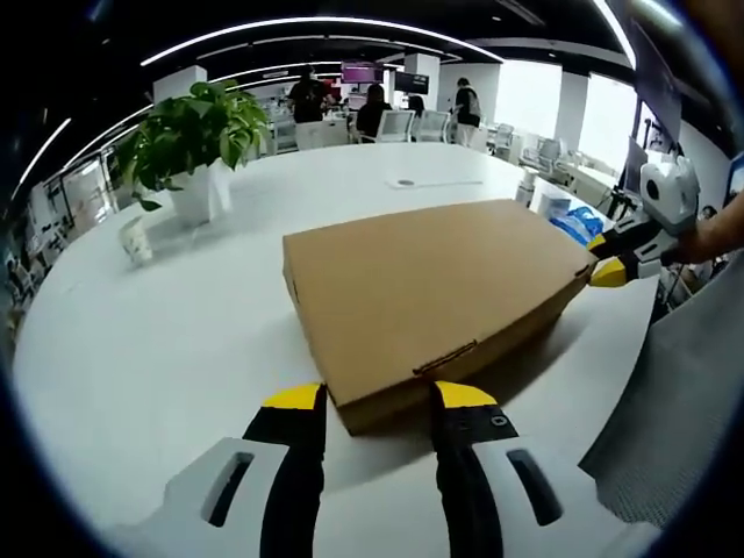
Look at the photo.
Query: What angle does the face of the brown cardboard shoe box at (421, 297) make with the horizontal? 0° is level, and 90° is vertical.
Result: 1 degree
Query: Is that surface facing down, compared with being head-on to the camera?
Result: Nope
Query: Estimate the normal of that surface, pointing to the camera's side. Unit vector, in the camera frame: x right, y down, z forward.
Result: [0.00, -0.74, -0.67]
